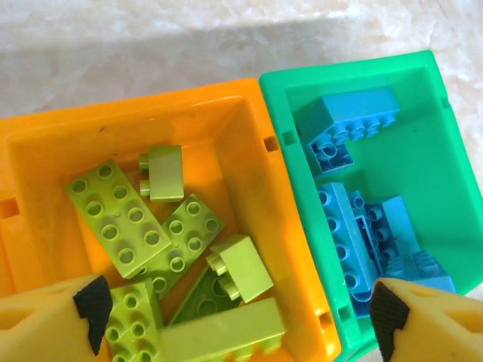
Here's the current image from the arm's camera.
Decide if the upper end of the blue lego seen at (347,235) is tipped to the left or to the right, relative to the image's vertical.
left

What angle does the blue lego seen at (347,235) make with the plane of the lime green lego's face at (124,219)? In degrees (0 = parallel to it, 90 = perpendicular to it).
2 degrees

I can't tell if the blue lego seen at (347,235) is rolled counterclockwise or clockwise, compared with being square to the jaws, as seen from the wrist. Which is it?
CCW

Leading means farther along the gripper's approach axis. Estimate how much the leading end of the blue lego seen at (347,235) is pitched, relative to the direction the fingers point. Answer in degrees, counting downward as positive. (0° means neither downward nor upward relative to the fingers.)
-51

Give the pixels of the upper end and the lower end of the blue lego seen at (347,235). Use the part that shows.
(329,182) and (366,292)

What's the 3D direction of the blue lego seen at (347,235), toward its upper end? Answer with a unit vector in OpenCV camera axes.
[-0.25, -0.94, 0.22]

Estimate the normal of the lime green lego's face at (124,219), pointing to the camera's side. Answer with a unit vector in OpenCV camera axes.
[0.16, -0.31, -0.94]

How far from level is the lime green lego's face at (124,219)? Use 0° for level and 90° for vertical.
12 degrees

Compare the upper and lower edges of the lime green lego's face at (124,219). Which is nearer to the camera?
lower

